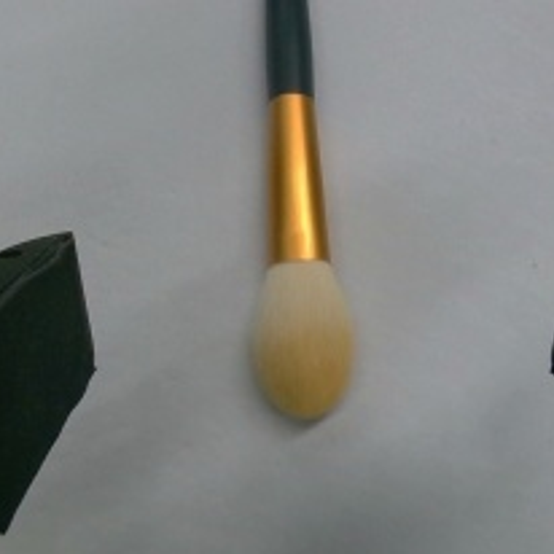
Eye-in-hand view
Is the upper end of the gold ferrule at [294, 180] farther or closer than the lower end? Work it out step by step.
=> Ends: upper [290, 94]; lower [299, 260]
Axis, lower to upper (right, down, forward): x=-0.04, y=-0.96, z=0.27
Result: farther
